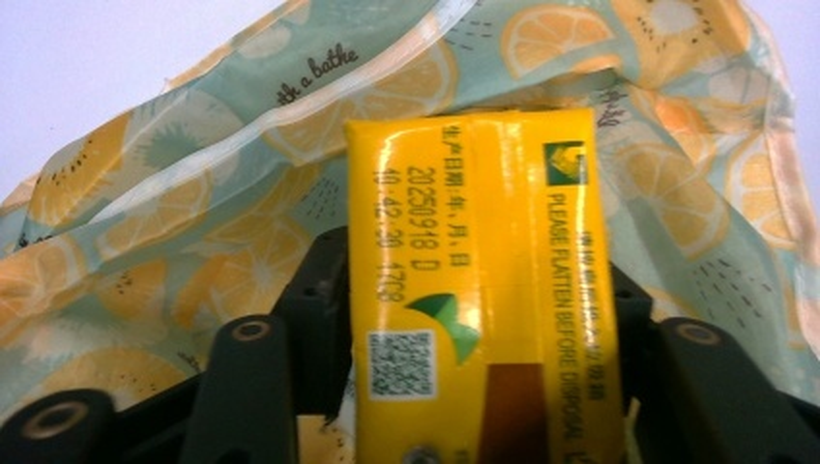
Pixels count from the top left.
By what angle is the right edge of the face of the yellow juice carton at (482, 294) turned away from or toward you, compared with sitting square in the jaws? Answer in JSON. {"direction": "none", "degrees": 0}
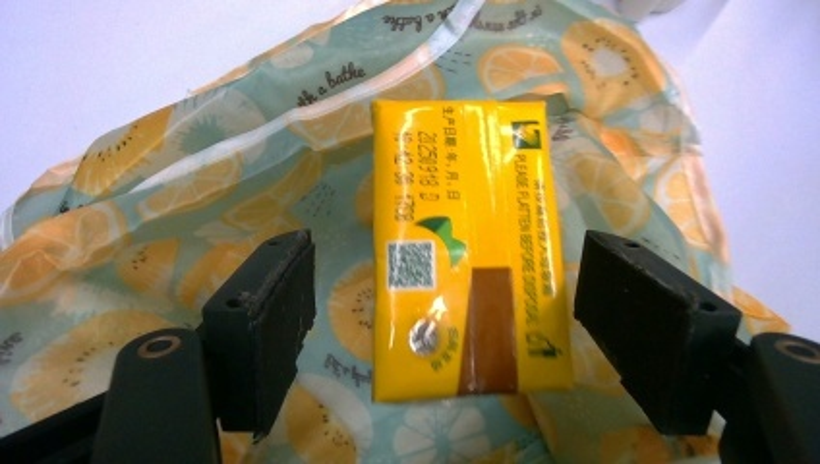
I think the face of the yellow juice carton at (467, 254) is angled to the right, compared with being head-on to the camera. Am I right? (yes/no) yes
